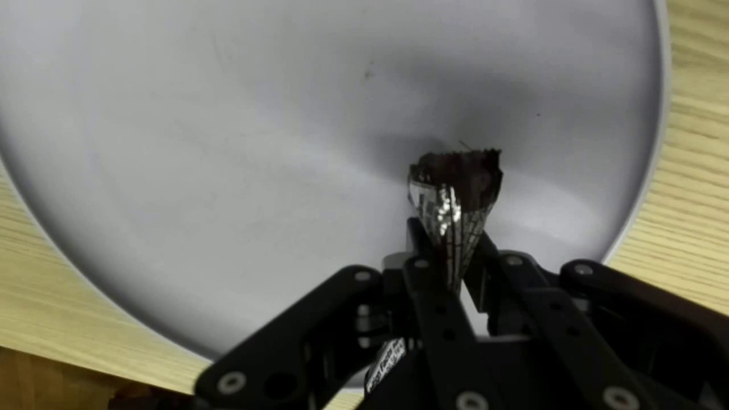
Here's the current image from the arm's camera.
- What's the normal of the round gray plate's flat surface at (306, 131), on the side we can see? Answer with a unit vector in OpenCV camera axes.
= x=-0.12, y=0.48, z=-0.87
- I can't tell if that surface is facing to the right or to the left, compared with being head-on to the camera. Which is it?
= Left.
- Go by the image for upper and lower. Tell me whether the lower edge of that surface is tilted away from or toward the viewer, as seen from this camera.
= Away.
